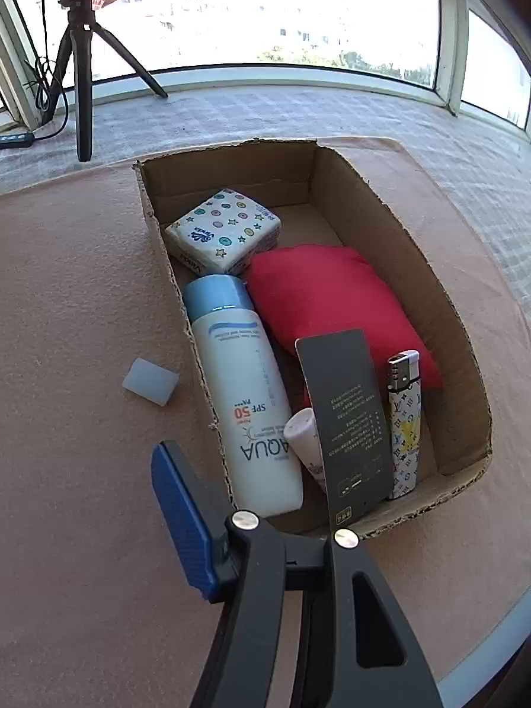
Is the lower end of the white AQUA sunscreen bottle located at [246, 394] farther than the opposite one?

No.

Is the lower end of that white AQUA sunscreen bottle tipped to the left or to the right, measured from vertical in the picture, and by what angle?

Right by 14°.

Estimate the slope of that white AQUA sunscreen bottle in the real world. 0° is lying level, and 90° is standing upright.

1°.

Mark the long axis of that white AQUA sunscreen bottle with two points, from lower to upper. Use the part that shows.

[271, 516] and [208, 274]

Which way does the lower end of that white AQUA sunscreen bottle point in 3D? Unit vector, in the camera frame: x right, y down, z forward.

(0.30, 0.86, -0.41)

